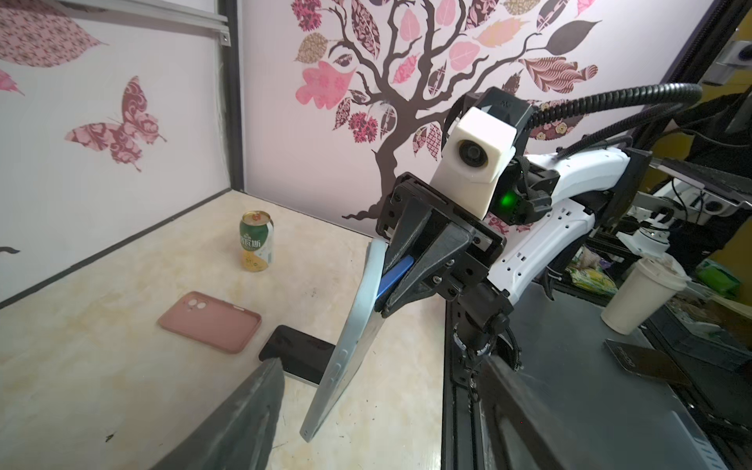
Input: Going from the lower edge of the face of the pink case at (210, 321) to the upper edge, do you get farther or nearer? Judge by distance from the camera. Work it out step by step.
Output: Normal (right, down, forward): (0.21, -0.82, -0.53)
Result: Farther
